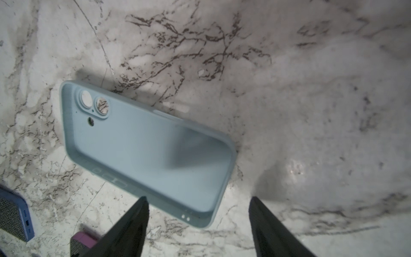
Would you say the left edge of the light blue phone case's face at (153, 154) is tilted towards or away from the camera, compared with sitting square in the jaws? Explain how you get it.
Normal (right, down, forward): (-0.24, 0.25, -0.94)
Line between the fingertips: (1.00, 0.00, 0.05)
Result: Away
